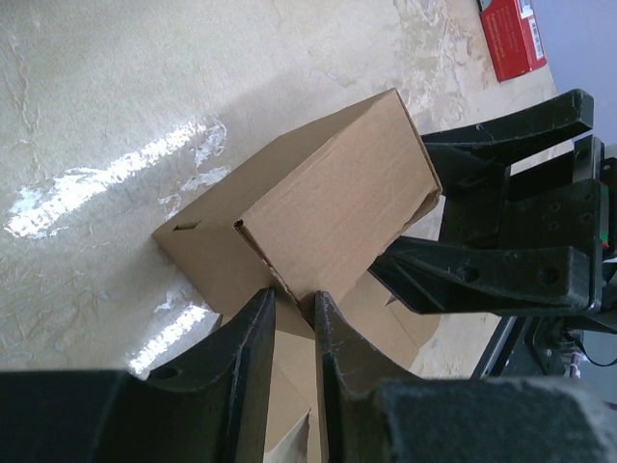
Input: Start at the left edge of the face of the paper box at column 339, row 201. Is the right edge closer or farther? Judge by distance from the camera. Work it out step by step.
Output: Normal (right, down, forward): (0.60, -0.03, -0.80)
Result: farther
